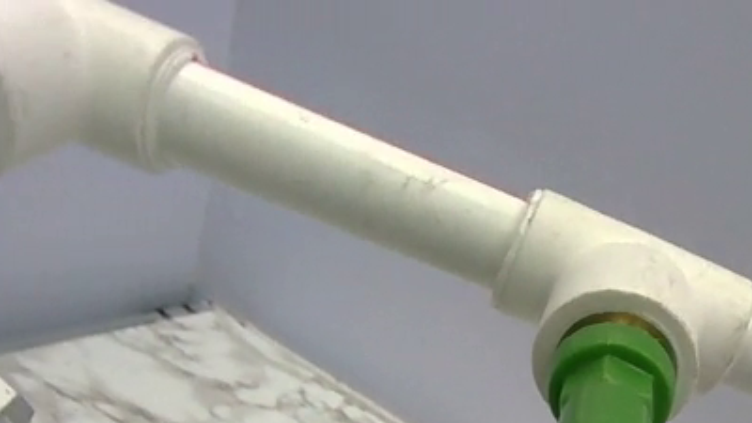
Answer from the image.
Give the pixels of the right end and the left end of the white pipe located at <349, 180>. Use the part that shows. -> <511, 247> and <160, 102>
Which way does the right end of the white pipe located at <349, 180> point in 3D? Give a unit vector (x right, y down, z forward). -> [0.92, 0.35, -0.20]
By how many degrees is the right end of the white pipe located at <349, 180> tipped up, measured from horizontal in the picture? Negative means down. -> -23
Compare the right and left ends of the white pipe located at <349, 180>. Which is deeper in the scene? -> Left.
